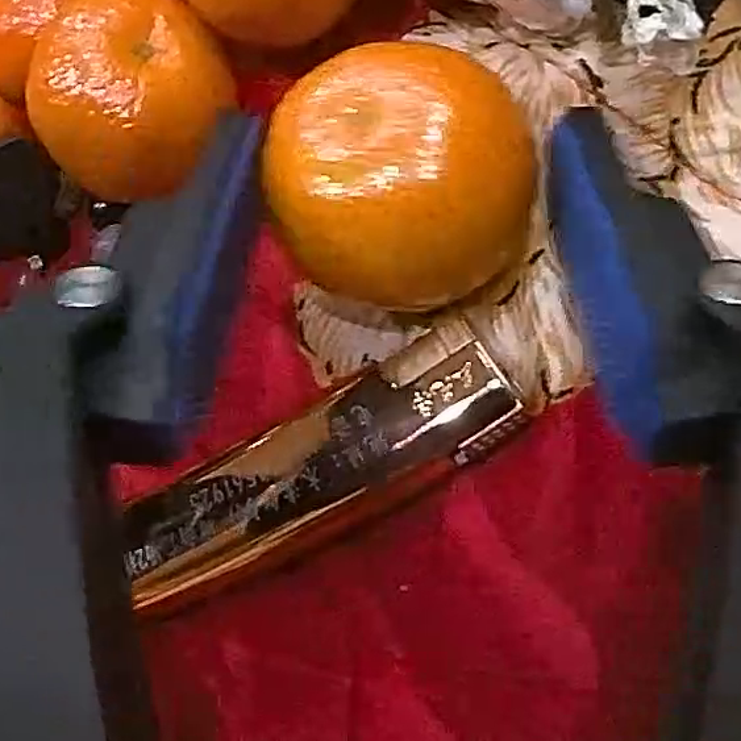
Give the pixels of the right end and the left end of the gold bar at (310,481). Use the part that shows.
(497,364) and (113,576)
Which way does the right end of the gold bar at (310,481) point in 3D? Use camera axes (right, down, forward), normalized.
x=0.81, y=-0.55, z=-0.22
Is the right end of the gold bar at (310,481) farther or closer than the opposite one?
closer
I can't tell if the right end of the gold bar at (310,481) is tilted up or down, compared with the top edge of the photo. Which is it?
up
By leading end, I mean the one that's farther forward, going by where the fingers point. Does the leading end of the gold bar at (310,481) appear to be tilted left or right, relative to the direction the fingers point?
right
